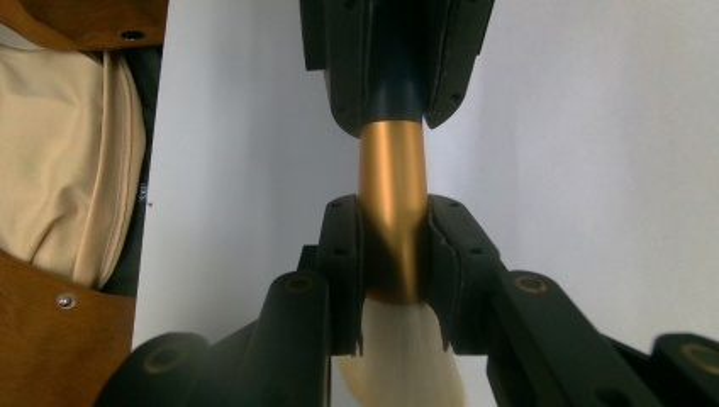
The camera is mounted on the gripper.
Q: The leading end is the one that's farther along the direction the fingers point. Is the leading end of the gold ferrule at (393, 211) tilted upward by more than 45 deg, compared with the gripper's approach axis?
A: Yes
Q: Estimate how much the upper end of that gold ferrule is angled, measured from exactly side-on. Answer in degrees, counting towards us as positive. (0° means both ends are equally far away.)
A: -4
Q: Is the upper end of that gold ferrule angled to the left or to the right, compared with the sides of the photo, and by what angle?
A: 2 deg to the left
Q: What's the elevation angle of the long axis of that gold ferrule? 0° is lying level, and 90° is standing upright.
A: 1 deg
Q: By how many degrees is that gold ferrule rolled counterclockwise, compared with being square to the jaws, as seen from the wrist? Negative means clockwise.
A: 2
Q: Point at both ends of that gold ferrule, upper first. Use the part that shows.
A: (390, 121) and (396, 302)
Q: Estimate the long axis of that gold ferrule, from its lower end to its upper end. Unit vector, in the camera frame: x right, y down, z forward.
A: x=-0.03, y=-1.00, z=0.09
